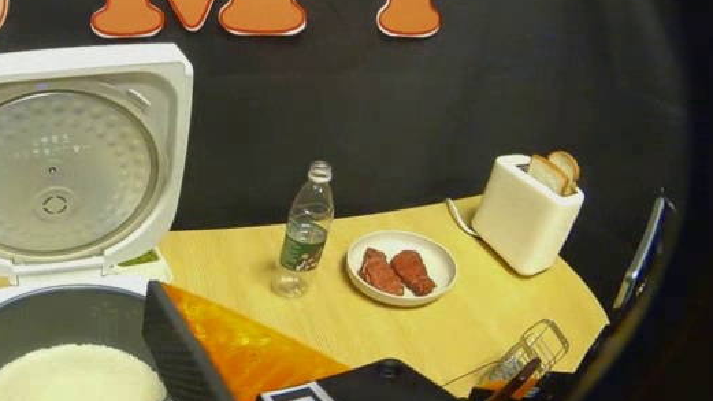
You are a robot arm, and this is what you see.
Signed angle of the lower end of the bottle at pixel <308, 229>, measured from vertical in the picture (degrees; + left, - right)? 15
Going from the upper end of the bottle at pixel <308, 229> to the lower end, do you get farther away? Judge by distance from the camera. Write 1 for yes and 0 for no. 1
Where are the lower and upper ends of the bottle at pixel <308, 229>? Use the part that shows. <286, 296> and <323, 161>
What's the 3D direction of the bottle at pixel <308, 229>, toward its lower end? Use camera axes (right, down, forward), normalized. (-0.20, 0.92, 0.35)
